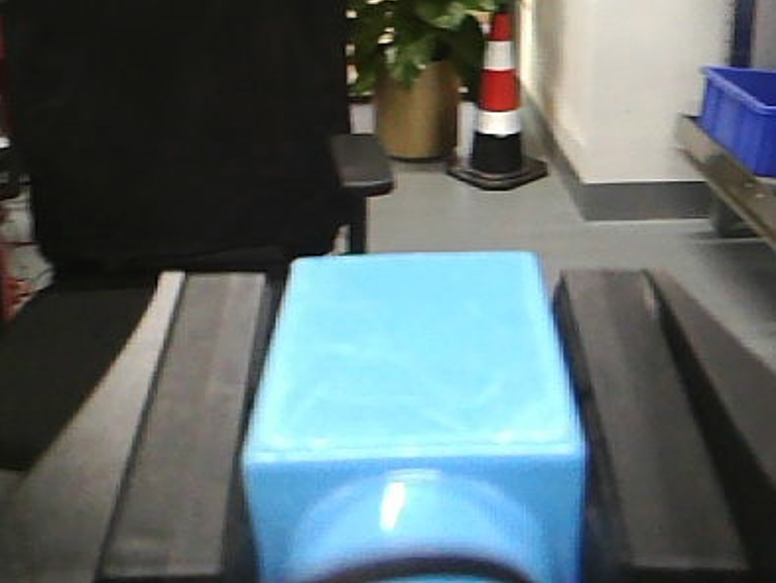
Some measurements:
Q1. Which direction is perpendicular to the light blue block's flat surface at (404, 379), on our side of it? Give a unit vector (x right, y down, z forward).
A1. x=-0.01, y=-0.83, z=-0.56

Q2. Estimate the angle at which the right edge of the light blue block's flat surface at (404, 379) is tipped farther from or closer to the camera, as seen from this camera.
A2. 0°

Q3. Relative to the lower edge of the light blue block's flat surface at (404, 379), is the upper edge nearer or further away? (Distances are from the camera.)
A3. further away

